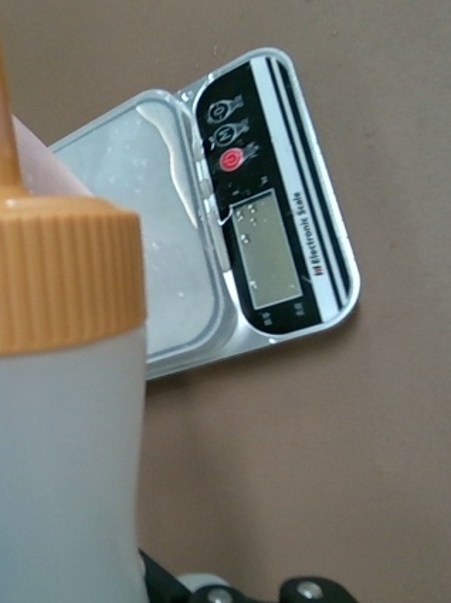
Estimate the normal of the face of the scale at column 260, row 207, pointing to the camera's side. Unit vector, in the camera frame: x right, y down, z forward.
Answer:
x=-0.32, y=-0.23, z=-0.92
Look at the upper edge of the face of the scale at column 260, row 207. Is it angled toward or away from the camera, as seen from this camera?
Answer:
away
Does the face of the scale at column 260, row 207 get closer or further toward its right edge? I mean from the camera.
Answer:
closer
